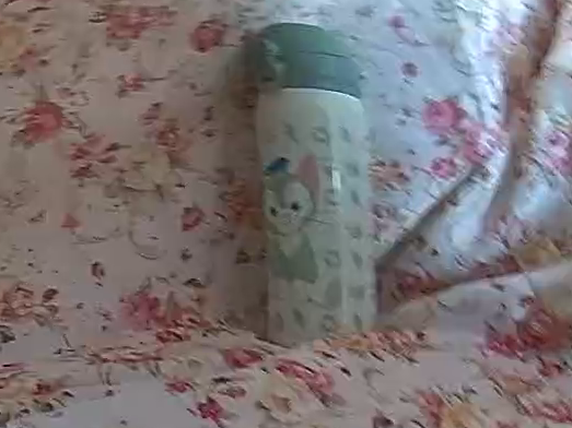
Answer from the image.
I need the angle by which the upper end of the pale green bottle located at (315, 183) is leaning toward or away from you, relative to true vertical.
14 degrees away from me

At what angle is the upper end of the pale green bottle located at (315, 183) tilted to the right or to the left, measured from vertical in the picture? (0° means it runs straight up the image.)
6 degrees to the left

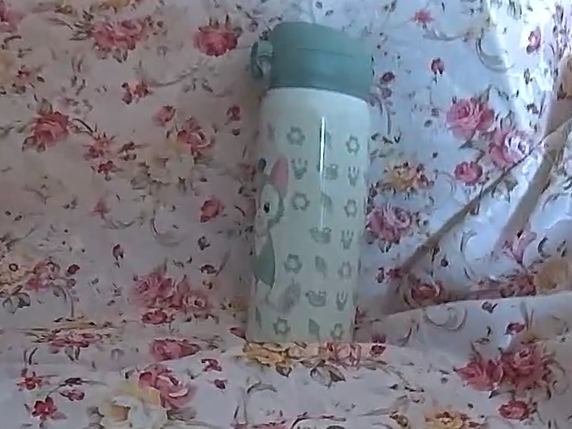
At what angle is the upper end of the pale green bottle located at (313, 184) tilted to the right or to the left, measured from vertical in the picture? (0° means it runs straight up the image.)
3 degrees to the right

